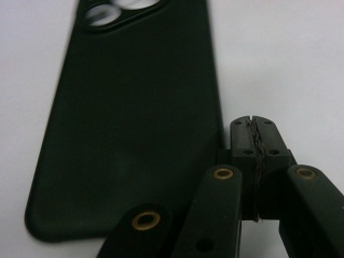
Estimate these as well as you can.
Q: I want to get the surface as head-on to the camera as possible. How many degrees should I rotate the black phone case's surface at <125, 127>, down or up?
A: turn it 26 degrees down
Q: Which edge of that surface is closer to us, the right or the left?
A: right
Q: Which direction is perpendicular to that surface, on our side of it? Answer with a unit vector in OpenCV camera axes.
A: (-0.15, -0.41, -0.90)
